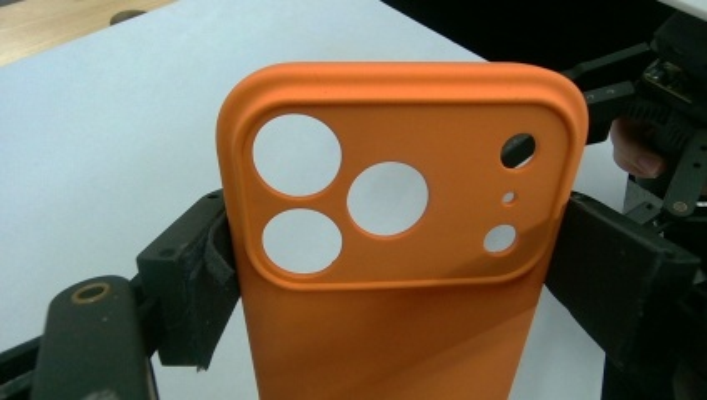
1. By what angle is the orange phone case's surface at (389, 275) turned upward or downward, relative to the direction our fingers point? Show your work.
Normal (right, down, forward): x=0.12, y=0.38, z=-0.92
Fingers: x=0.00, y=-0.30, z=0.95
Result: Down by 5 degrees.
